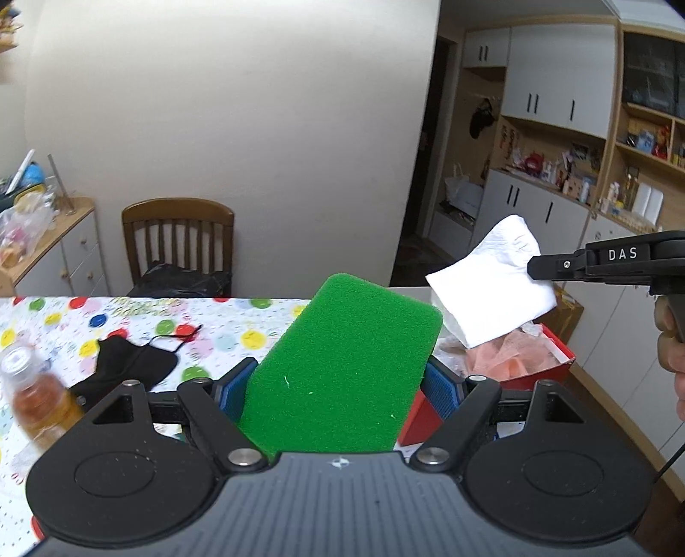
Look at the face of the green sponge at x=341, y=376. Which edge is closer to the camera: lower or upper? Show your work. Normal (right, down, forward): x=0.05, y=-0.69, z=-0.72
Result: lower
